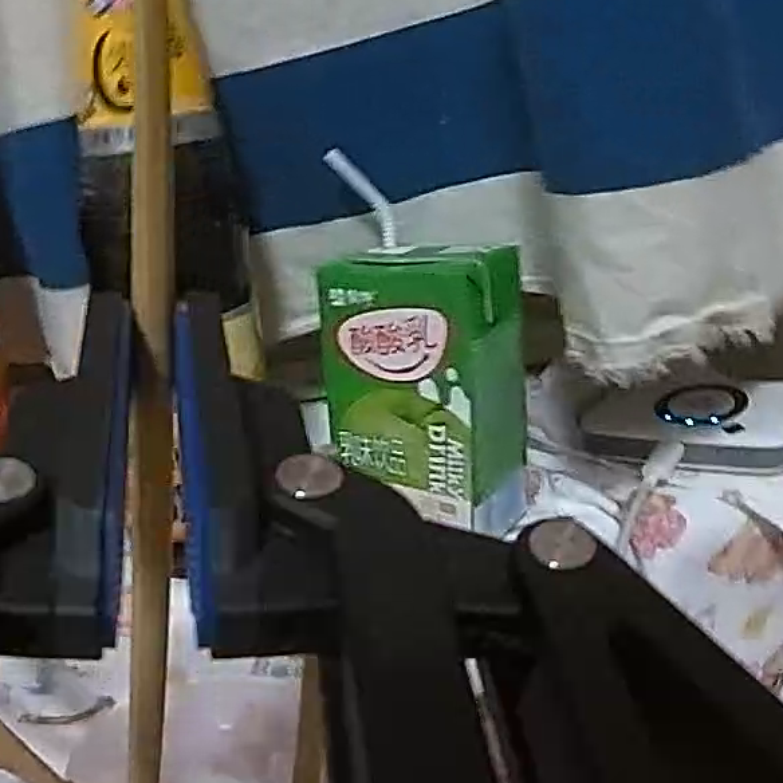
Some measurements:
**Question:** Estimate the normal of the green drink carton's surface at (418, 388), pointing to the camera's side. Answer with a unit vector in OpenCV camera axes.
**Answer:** x=-0.58, y=0.31, z=-0.75

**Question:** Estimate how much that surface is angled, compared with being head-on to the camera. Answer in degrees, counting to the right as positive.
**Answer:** -36

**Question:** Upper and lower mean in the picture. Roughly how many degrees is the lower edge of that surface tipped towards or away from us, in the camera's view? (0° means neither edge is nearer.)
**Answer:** away by 22°

